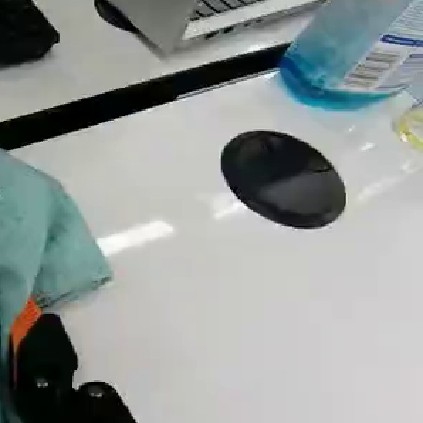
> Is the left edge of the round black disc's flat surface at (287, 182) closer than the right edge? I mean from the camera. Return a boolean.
True
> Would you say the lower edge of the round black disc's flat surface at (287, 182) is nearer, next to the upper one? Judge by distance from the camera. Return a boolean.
True
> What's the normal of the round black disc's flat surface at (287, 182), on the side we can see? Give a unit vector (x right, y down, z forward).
(0.49, -0.50, -0.72)
